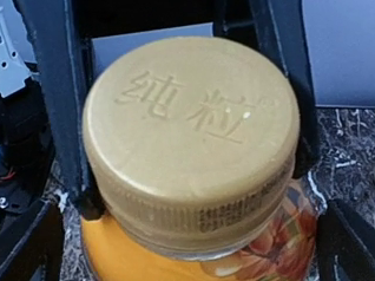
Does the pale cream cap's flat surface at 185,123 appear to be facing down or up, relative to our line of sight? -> up
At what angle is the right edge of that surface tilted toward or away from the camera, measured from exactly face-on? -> 3 degrees toward
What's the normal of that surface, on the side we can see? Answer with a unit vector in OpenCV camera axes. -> x=-0.04, y=-0.54, z=-0.84
